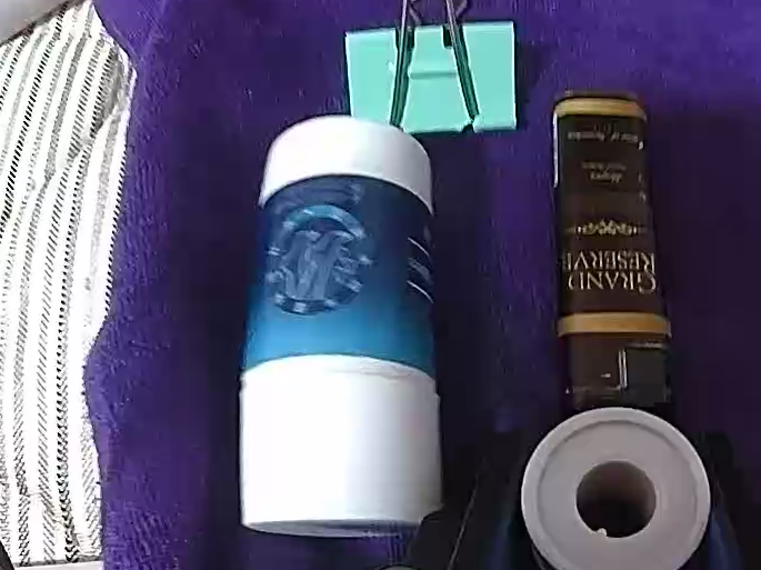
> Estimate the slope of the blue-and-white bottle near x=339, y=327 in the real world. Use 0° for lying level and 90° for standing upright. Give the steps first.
Ends: upper x=353, y=116; lower x=342, y=538
Axis, lower to upper (right, down, forward): x=0.02, y=-0.91, z=0.41
Up: x=-0.20, y=-0.40, z=-0.89
Result: 0°.
